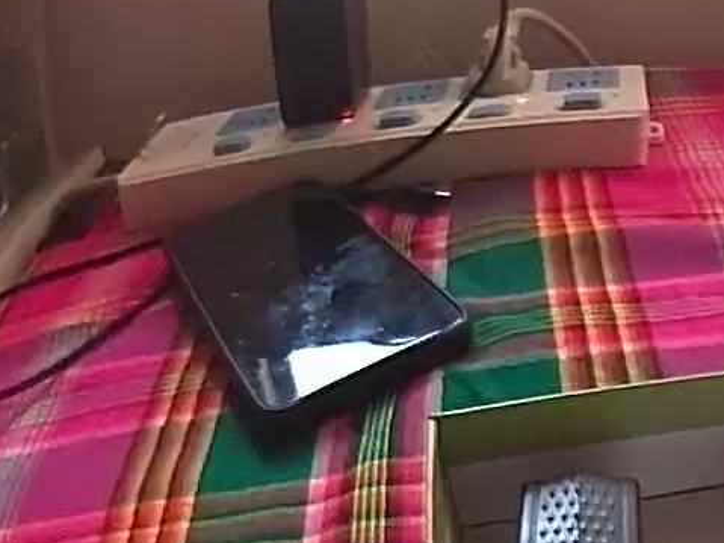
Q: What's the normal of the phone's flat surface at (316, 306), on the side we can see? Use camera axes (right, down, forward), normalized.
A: (-0.18, -0.87, -0.47)
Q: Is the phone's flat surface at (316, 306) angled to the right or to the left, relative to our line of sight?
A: Left.
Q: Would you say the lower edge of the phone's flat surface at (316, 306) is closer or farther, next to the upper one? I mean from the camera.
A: Closer.
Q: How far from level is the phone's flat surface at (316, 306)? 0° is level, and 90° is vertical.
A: 1 deg.
